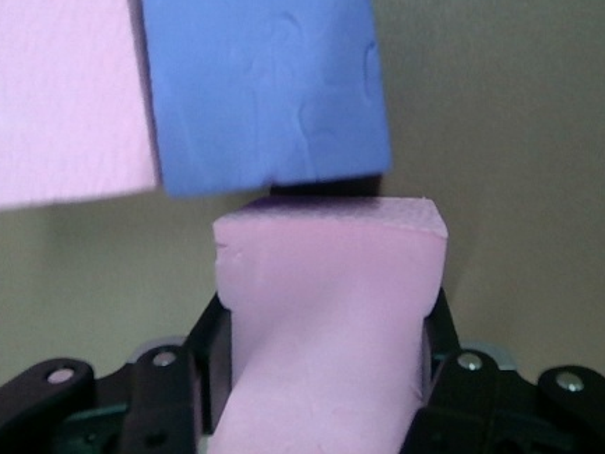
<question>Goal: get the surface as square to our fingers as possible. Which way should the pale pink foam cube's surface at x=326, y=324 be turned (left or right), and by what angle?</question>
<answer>turn it 2° right</answer>
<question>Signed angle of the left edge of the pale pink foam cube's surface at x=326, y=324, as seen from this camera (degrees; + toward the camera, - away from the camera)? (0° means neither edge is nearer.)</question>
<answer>-7</answer>
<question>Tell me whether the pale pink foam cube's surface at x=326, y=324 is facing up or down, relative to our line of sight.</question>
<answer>down</answer>
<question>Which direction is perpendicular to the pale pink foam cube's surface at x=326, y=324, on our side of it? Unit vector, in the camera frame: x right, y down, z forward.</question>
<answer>(-0.15, 0.20, -0.97)</answer>
